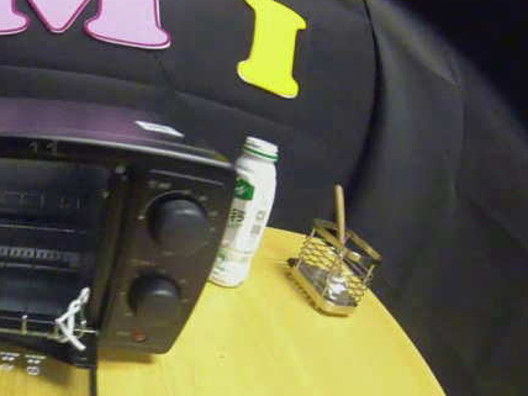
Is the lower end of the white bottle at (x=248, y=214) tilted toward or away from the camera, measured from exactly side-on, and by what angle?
Away by 13°.
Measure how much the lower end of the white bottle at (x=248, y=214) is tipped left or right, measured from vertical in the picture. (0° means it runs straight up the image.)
Left by 14°.
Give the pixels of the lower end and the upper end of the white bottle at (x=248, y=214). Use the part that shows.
(x=225, y=288) and (x=263, y=139)
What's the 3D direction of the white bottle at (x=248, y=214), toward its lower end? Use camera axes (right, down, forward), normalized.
x=-0.27, y=0.95, z=0.17
